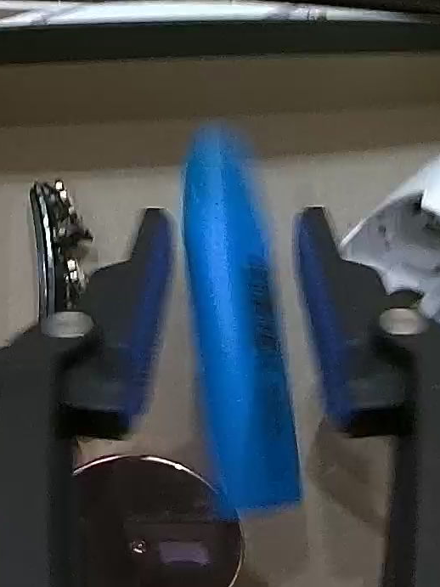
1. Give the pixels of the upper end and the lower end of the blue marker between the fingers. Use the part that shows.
x=206, y=127 and x=264, y=510
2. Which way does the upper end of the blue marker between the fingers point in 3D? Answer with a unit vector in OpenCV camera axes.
(-0.13, -0.98, 0.15)
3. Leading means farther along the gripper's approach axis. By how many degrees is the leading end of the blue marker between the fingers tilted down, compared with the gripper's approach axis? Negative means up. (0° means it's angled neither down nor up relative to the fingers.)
-44
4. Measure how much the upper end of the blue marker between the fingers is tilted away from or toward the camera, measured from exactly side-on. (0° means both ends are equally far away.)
Away from the camera by 6 degrees.
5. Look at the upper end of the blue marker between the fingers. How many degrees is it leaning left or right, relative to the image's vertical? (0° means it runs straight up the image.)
Left by 9 degrees.
